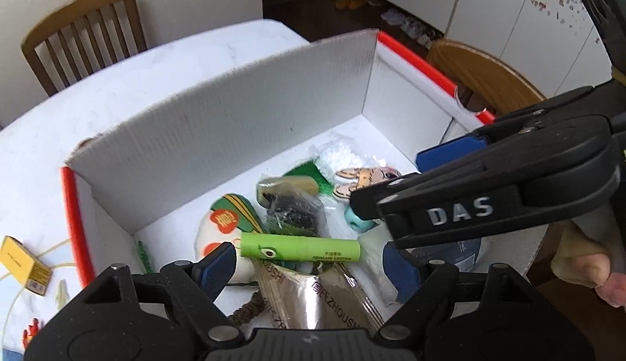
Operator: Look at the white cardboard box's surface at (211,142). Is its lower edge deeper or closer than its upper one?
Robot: Deeper.
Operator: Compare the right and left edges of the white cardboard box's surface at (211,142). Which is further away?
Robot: The right edge.
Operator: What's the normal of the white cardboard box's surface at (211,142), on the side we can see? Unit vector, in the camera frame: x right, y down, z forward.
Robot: x=0.60, y=0.66, z=-0.46
